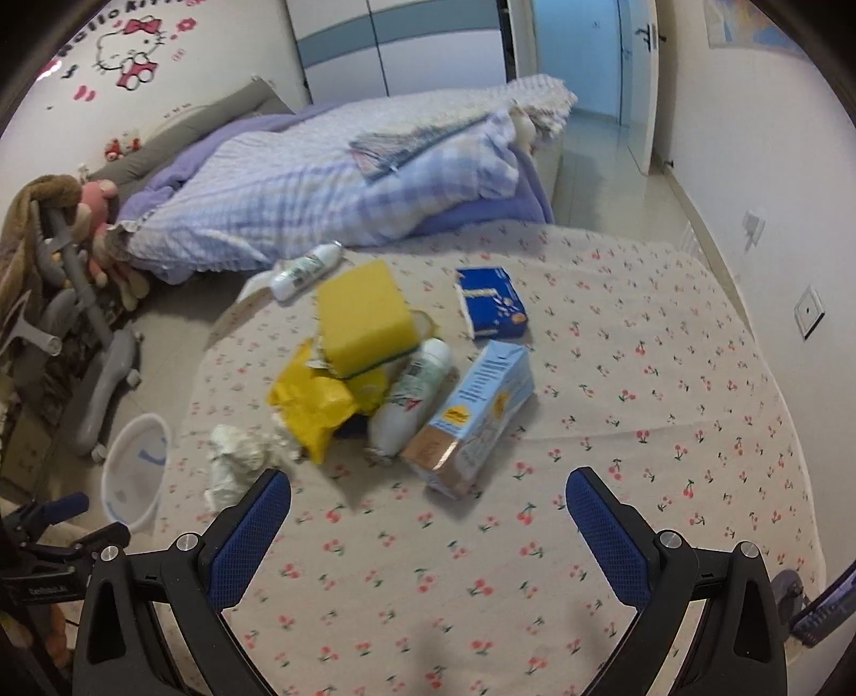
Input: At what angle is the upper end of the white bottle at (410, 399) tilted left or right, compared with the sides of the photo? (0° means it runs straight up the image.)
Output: right by 32°
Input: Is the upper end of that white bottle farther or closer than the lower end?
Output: farther
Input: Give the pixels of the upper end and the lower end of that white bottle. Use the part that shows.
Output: (446, 342) and (374, 456)
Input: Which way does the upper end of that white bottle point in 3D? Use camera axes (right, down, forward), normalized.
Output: (0.48, -0.72, 0.50)
